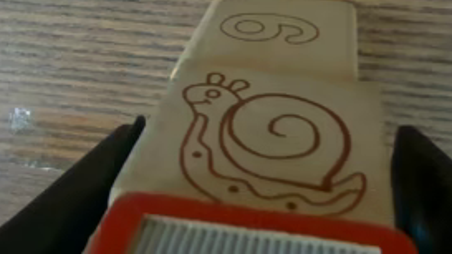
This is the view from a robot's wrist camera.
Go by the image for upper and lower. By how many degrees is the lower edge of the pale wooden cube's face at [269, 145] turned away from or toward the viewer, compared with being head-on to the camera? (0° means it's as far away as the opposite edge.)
Toward by 49 deg.

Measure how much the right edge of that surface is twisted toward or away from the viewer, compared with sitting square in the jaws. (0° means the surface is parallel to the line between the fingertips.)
Away by 2 deg.

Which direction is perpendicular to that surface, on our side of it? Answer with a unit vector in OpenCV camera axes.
x=0.00, y=-0.78, z=-0.63

